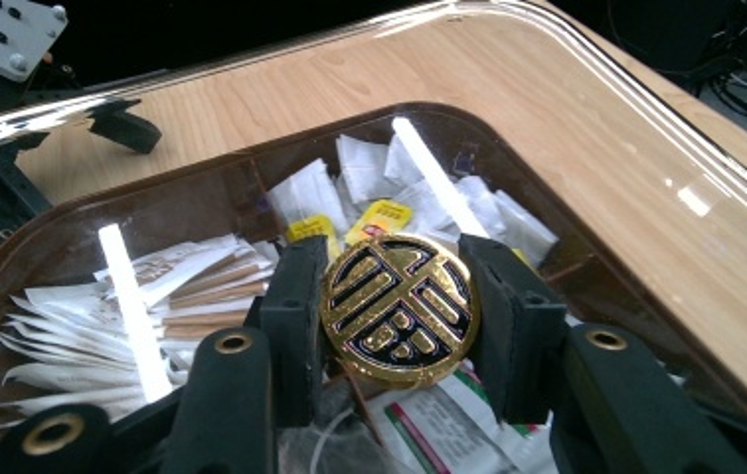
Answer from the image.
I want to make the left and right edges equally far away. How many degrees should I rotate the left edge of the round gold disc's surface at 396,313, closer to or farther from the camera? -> turn it farther from the camera by 3°
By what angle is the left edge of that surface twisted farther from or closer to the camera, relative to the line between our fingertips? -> farther by 2°
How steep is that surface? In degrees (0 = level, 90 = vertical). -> 6°
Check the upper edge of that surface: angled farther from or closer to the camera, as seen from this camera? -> farther
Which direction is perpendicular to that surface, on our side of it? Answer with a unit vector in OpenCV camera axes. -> [0.01, -0.50, -0.87]
